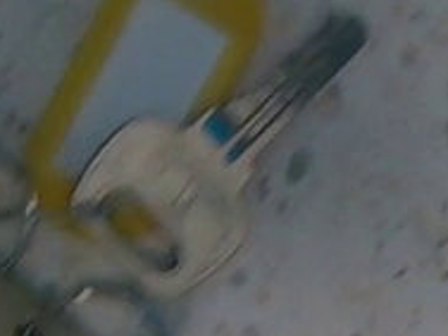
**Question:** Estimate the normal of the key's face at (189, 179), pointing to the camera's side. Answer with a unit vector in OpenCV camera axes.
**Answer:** (0.18, -0.06, -0.98)

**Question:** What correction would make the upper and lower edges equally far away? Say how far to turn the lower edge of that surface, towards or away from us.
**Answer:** Turn it 3 degrees away from us

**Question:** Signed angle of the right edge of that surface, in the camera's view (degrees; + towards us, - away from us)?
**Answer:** -8

